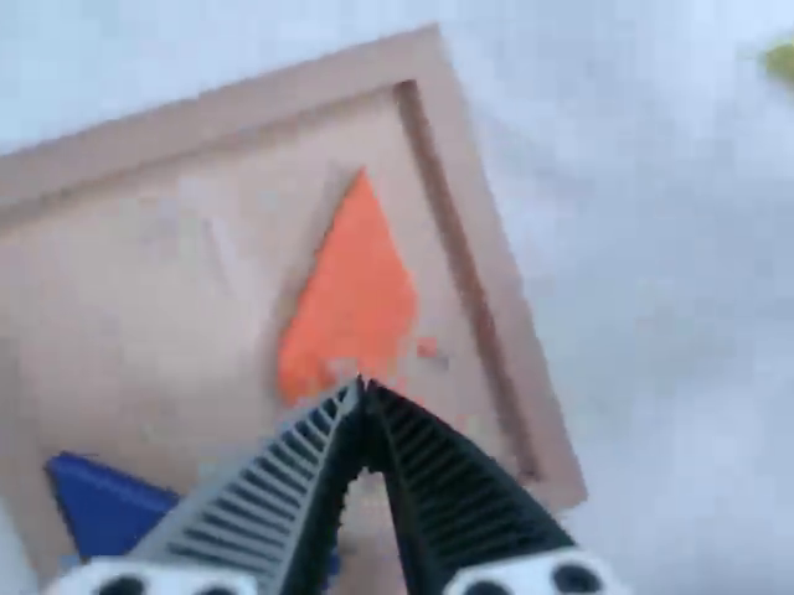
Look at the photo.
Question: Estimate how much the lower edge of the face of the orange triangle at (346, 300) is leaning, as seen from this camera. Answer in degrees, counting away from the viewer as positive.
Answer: 2

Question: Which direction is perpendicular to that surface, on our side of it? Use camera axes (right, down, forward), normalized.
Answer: [0.18, 0.03, -0.98]

